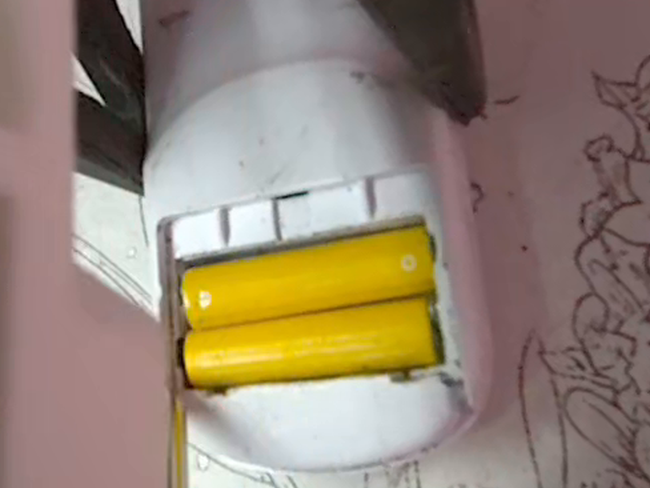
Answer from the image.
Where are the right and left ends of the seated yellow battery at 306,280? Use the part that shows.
434,257 and 182,301
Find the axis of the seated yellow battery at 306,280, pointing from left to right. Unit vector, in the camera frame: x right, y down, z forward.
x=0.97, y=-0.17, z=-0.18
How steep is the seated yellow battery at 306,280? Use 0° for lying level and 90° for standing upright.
3 degrees
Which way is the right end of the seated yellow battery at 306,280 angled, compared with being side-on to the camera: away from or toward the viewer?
toward
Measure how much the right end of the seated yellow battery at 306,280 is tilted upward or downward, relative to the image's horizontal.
up by 10 degrees
